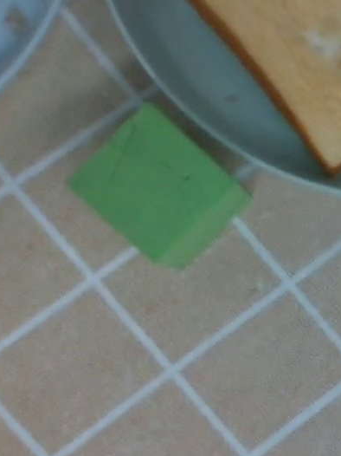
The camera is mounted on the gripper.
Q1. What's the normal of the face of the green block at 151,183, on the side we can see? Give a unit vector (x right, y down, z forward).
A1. x=-0.22, y=-0.10, z=-0.97

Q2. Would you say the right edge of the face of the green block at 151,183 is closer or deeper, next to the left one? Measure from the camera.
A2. Closer

